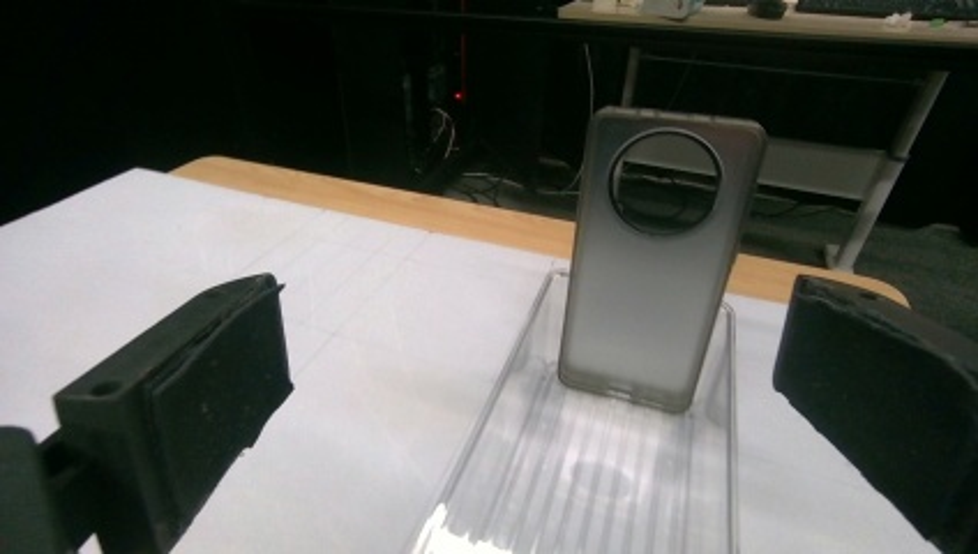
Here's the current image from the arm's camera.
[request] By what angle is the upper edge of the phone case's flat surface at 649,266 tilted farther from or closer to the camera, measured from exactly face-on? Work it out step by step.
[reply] Normal (right, down, forward): [-0.33, 0.42, -0.84]
Result: closer by 24°
